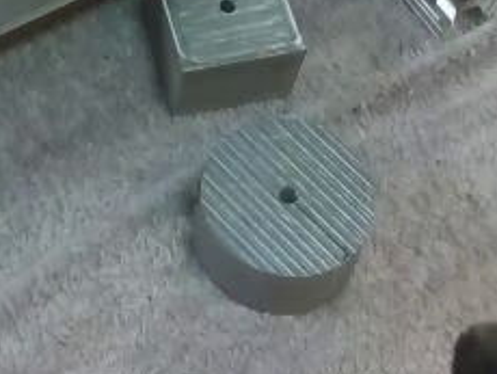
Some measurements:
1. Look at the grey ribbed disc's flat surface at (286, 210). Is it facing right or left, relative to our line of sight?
Right.
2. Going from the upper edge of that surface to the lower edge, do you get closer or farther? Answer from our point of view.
Closer.
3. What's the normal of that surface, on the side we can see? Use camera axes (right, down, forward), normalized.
x=0.11, y=-0.42, z=-0.90
